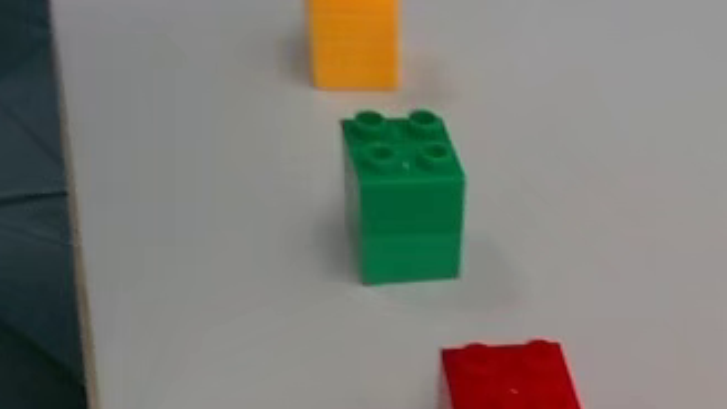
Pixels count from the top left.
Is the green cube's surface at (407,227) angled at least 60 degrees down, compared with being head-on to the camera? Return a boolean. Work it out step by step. Normal (right, down, forward): (0.14, 0.56, -0.82)
Result: False
